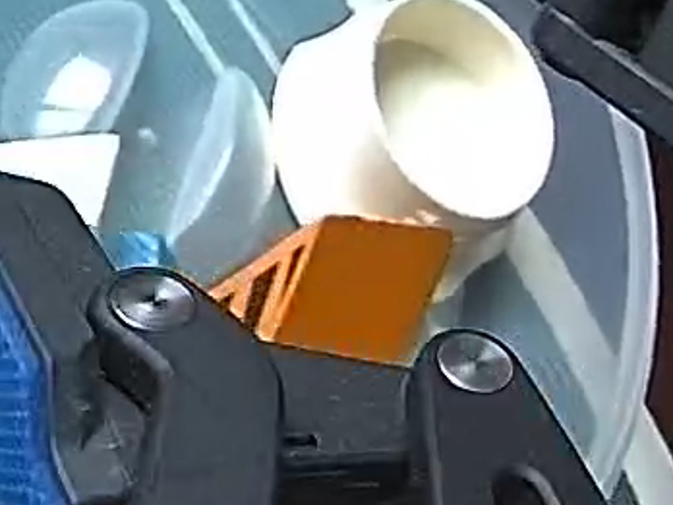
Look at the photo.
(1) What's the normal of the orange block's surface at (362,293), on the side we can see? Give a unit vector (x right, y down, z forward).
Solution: (0.55, 0.29, -0.79)
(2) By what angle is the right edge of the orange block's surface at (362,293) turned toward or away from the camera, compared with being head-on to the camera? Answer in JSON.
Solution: {"direction": "away", "degrees": 36}
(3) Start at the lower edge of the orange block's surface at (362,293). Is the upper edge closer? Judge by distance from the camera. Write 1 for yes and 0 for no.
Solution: 1
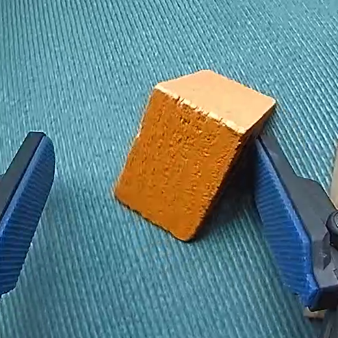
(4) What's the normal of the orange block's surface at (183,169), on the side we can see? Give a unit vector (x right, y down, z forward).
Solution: (-0.44, 0.34, -0.83)
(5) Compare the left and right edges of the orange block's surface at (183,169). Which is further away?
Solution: left
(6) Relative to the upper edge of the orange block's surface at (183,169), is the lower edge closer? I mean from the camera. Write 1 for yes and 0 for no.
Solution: 0
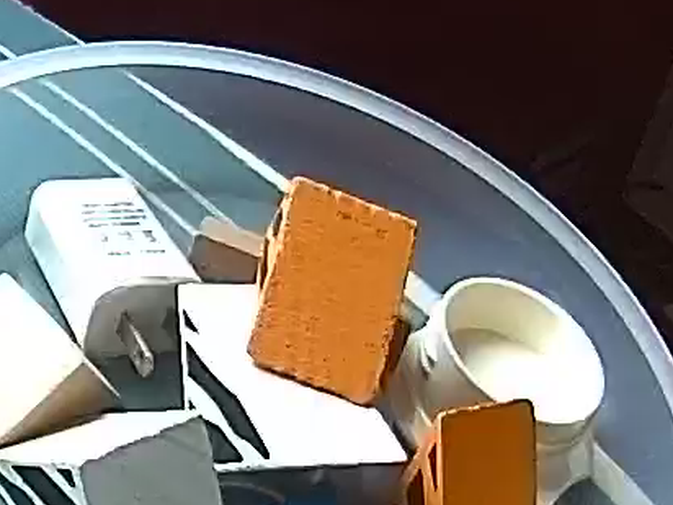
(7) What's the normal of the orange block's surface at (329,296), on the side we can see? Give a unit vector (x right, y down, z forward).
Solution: (0.25, -0.30, -0.92)
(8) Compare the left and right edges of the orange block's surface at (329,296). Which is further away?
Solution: right
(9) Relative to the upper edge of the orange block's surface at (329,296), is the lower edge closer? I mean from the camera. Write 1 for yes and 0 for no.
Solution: 1
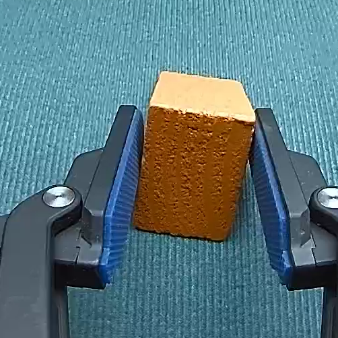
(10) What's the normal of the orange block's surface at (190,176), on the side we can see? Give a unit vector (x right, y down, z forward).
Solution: (-0.07, 0.47, -0.88)
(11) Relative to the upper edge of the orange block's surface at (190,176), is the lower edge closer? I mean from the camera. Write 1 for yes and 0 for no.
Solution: 0
